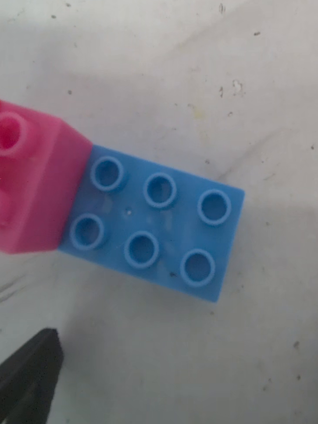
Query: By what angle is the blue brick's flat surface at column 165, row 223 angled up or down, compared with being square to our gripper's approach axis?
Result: 37 deg up
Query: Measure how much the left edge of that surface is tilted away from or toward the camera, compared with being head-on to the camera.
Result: 8 deg away from the camera
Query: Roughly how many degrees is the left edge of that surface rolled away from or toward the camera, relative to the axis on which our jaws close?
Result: 1 deg toward the camera
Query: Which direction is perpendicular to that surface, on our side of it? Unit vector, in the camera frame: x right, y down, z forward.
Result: (-0.16, -0.08, -0.98)
